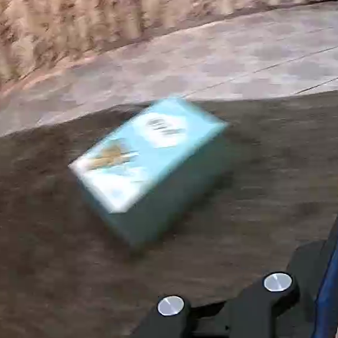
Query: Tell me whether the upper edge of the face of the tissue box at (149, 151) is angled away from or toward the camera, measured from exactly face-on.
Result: away
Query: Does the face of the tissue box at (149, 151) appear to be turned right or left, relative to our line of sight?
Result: left
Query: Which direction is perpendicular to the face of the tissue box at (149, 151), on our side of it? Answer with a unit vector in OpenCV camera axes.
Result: (-0.22, -0.68, -0.70)
